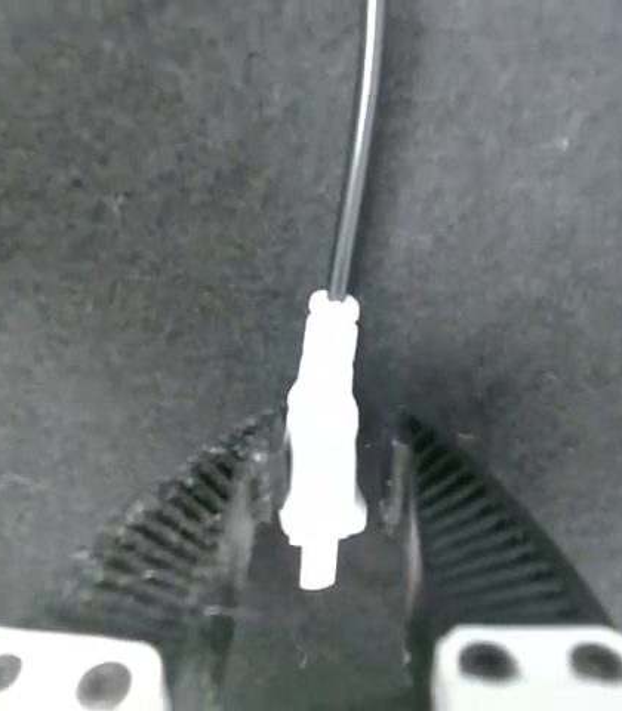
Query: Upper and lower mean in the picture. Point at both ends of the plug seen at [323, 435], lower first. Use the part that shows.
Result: [317, 590] and [329, 291]
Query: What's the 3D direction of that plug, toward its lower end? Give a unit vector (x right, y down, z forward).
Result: x=-0.03, y=0.99, z=0.12
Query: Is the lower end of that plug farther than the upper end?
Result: yes
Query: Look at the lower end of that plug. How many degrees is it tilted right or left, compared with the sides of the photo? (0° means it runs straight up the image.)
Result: left by 2 degrees
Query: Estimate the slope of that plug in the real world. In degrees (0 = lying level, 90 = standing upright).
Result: 20 degrees
